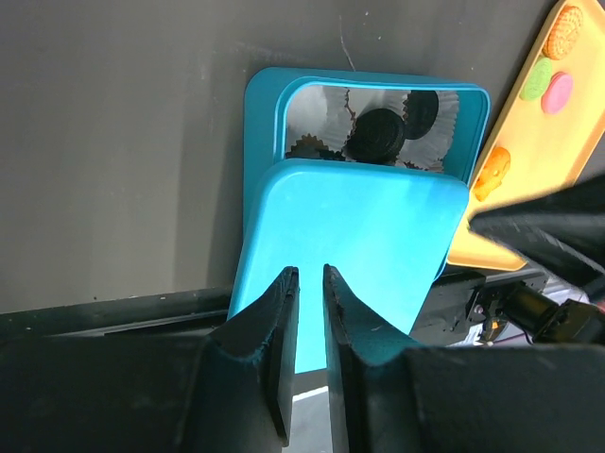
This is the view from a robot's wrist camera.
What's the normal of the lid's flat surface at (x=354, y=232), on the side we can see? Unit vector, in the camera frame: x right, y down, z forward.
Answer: (0.43, 0.48, -0.76)
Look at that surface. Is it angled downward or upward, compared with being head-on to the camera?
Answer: down
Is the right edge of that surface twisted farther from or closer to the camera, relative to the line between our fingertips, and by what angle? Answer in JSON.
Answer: {"direction": "farther", "degrees": 27}
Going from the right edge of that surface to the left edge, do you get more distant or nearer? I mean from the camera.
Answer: nearer
